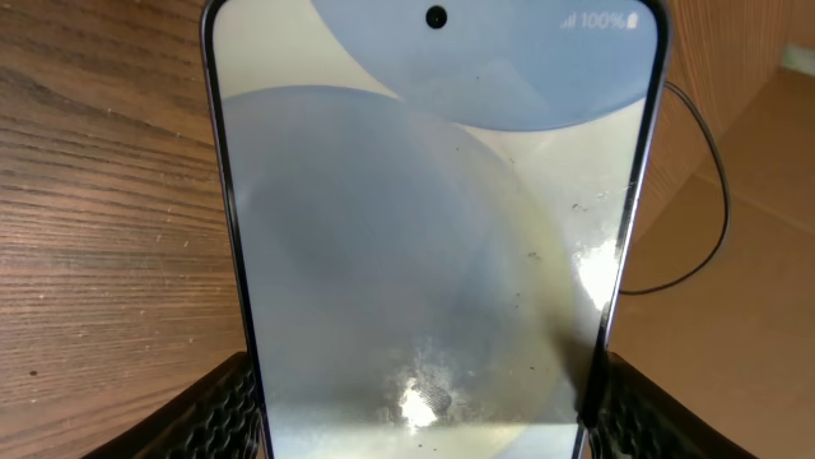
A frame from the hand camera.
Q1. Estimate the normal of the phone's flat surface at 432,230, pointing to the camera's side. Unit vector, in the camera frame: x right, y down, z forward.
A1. x=-0.03, y=0.36, z=-0.93

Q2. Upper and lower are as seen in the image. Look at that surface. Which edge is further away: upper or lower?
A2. The lower edge.

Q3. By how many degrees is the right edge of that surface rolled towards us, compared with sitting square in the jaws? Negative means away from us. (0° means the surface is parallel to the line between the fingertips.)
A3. 2

